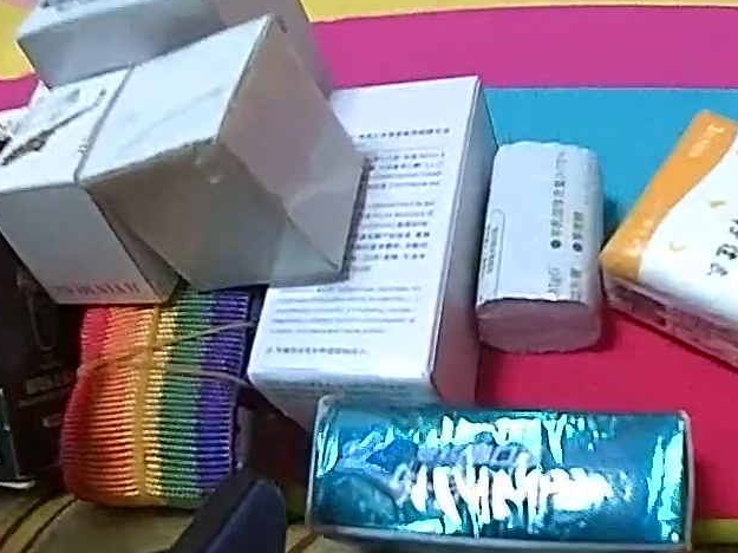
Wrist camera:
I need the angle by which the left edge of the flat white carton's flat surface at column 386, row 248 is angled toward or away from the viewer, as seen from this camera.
21 degrees away

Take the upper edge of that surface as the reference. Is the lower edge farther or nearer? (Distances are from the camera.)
nearer

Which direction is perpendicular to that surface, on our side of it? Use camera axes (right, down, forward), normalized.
(-0.32, -0.53, -0.78)

